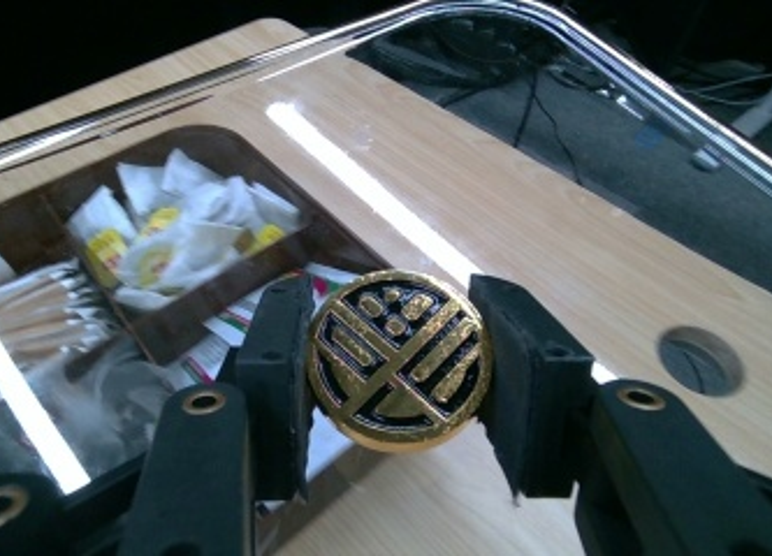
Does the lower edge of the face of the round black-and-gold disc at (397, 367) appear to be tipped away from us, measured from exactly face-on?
no

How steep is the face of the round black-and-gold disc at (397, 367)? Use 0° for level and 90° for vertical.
11 degrees

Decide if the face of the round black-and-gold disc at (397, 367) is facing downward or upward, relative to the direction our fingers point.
up

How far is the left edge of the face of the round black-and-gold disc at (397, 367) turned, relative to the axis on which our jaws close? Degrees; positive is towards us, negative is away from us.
-4

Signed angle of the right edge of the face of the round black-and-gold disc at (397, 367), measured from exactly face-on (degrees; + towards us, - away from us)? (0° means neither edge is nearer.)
-2

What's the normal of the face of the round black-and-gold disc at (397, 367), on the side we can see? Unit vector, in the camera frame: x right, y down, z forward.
x=0.01, y=-0.46, z=-0.89

